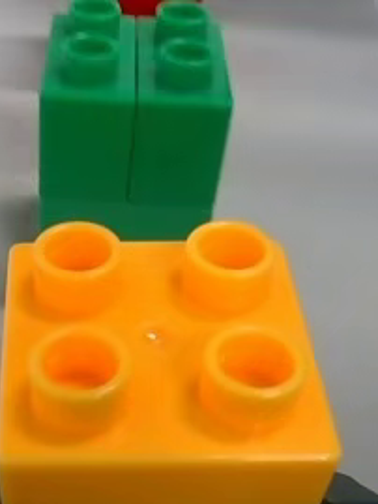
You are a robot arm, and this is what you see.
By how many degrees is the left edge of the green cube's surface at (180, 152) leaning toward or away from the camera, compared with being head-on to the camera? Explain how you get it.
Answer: Normal (right, down, forward): [0.12, 0.53, -0.84]
Result: toward by 7 degrees
